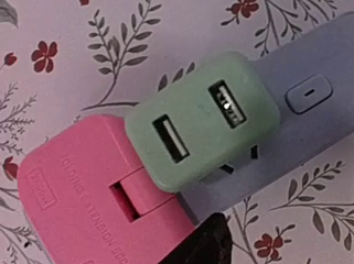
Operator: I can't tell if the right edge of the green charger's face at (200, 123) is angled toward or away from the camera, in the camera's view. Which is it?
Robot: Toward.
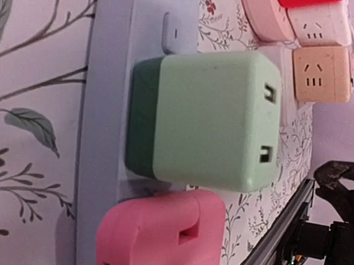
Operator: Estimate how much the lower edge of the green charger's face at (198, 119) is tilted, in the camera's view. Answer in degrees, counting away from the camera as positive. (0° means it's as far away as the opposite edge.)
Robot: -5
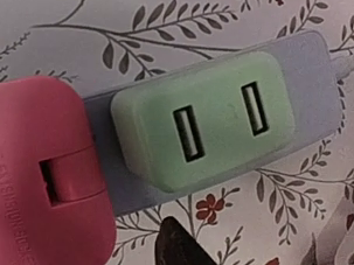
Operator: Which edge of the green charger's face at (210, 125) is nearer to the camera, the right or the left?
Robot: Left.
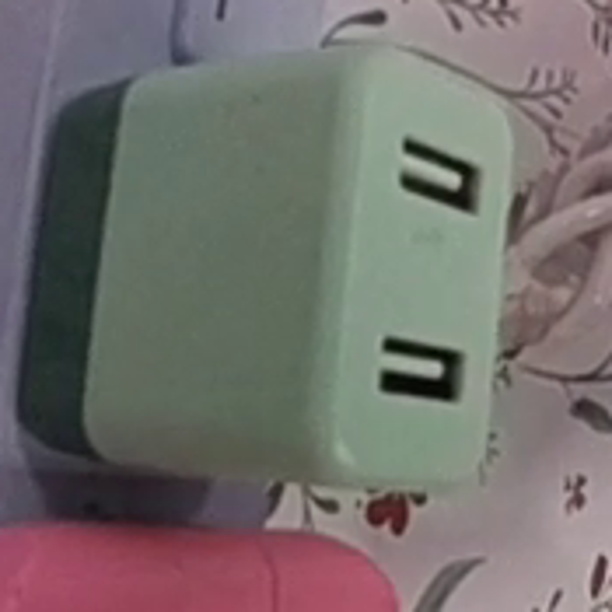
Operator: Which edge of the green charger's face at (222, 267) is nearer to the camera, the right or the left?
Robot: Right.
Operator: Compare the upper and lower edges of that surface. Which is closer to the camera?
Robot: Lower.
